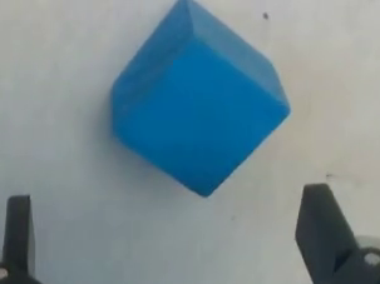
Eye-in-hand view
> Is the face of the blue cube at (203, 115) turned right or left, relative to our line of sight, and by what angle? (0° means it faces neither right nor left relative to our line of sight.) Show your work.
Normal (right, down, forward): x=0.09, y=0.45, z=-0.89
Result: 7° right
